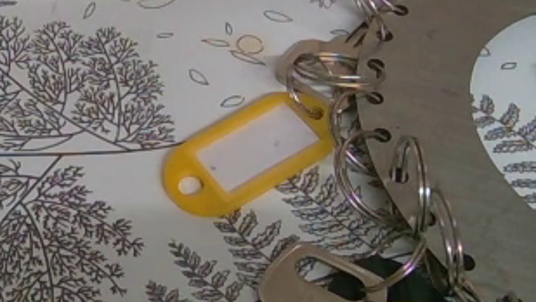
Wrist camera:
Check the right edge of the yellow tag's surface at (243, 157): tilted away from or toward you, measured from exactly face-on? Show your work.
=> Normal (right, down, forward): [0.15, -0.53, -0.83]
Result: Away.
